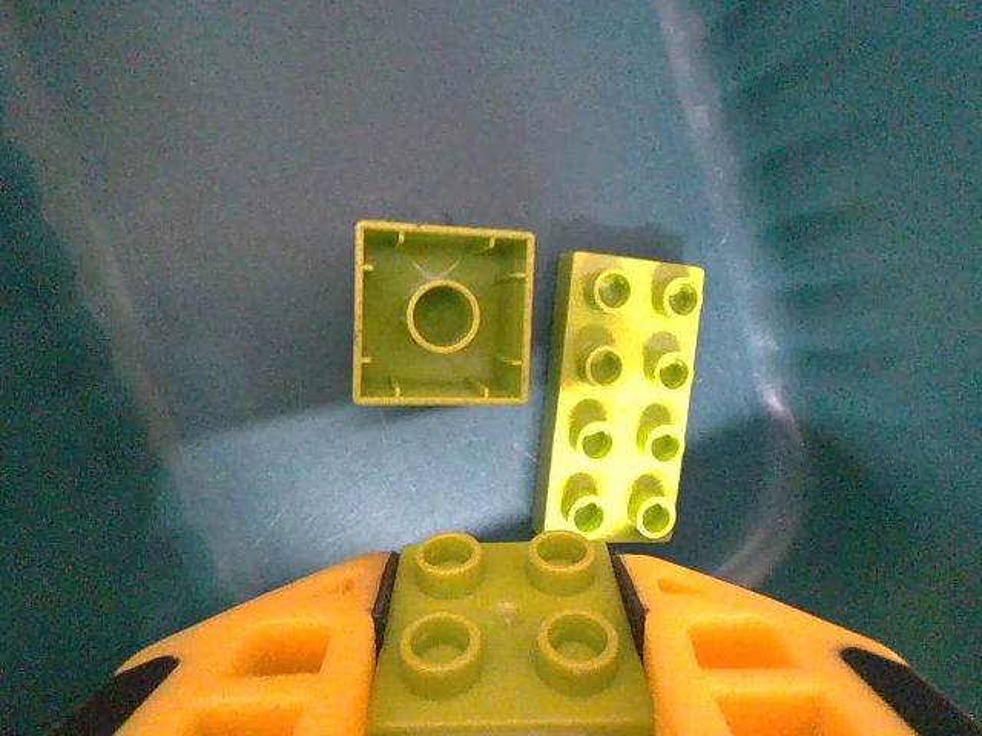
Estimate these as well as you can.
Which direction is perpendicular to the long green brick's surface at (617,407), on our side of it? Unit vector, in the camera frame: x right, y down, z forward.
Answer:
[0.22, 0.09, -0.97]
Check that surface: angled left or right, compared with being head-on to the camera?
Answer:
Right.
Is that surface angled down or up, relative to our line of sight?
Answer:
Down.
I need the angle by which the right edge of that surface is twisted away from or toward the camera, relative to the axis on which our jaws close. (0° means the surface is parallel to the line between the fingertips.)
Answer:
Away by 14 degrees.
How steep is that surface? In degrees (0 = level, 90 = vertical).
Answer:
0 degrees.
